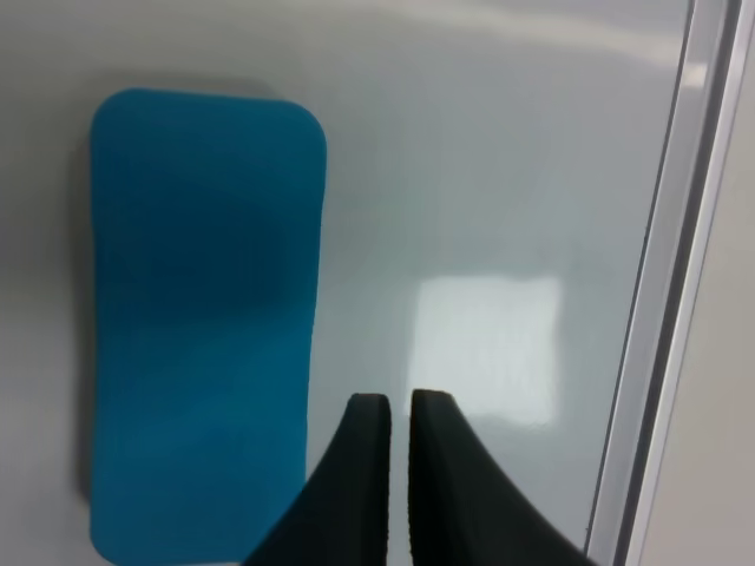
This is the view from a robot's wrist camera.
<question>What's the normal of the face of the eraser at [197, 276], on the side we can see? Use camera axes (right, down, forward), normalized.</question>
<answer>x=0.26, y=0.17, z=-0.95</answer>
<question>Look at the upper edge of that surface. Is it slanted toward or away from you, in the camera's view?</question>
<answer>toward</answer>
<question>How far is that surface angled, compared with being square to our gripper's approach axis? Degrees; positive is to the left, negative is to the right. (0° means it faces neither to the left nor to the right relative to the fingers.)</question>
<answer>-14</answer>
